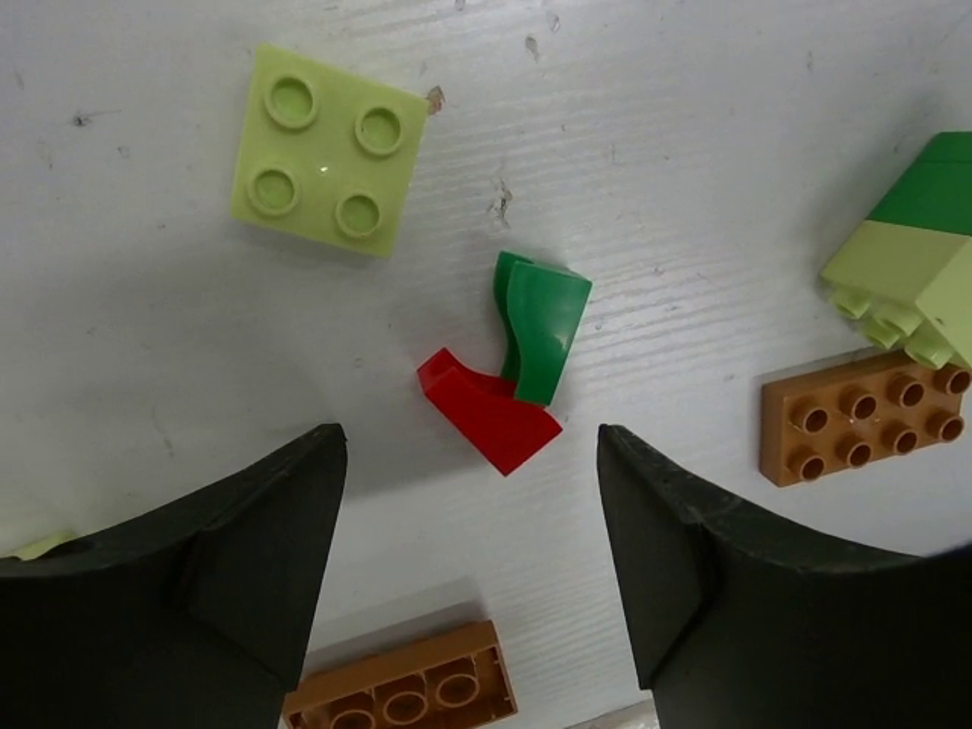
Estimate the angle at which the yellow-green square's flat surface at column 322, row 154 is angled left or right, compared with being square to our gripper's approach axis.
11° right

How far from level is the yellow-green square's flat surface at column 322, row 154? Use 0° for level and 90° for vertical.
3°

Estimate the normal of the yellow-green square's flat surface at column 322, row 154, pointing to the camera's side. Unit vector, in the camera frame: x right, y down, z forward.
x=0.16, y=0.35, z=-0.92

